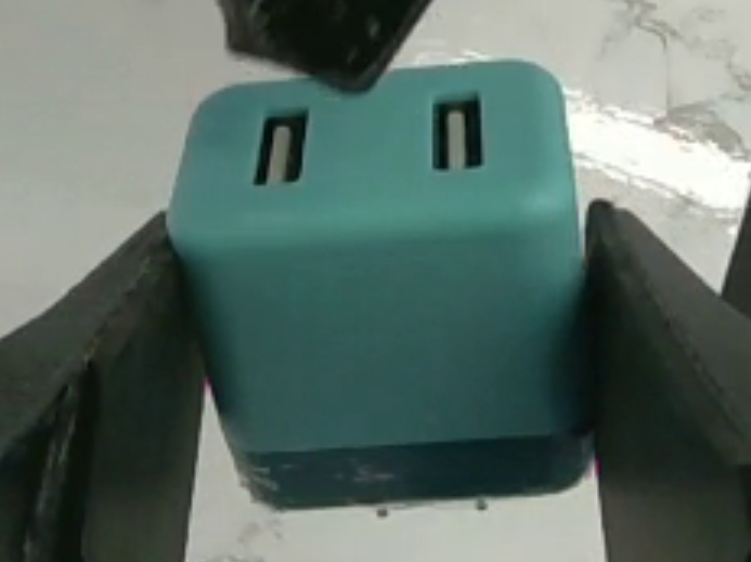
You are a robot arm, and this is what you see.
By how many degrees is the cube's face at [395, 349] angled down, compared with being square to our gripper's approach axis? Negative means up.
-24
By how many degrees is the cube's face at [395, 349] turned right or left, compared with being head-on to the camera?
Left by 3 degrees.
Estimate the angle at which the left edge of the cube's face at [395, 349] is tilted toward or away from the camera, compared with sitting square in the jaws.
Away by 2 degrees.
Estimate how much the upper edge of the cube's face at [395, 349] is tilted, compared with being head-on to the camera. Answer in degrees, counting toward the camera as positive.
39
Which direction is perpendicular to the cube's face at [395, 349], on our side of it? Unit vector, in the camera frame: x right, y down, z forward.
x=-0.05, y=0.59, z=-0.81
